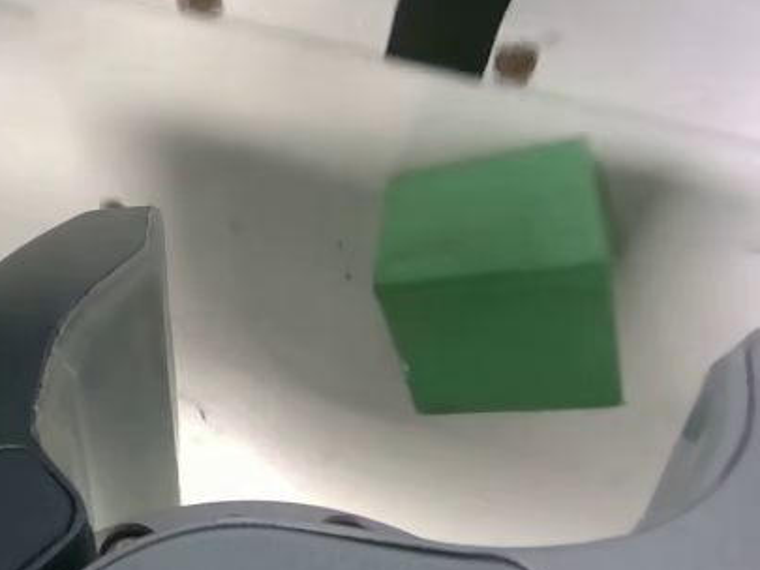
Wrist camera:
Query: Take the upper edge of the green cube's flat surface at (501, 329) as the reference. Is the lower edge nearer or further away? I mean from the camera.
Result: Further away
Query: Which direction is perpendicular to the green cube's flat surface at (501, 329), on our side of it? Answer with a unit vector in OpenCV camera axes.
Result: [-0.07, 0.64, -0.77]
